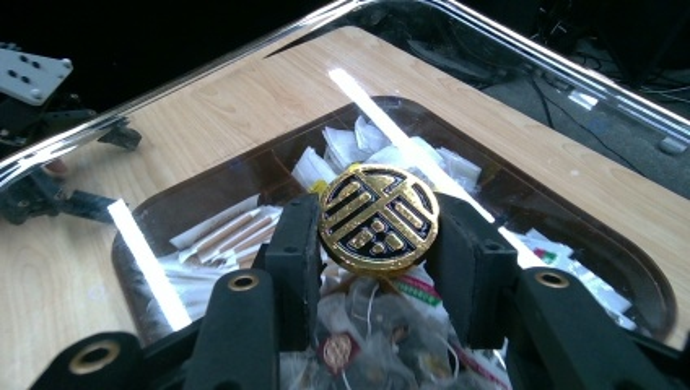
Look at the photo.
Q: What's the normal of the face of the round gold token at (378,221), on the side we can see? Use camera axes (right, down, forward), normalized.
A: x=-0.14, y=-0.49, z=-0.86
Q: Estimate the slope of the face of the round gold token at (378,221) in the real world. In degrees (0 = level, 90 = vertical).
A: 13 degrees.
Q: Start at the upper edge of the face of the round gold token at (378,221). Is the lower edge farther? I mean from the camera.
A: No.
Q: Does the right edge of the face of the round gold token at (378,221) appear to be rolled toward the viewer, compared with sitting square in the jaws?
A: Yes.
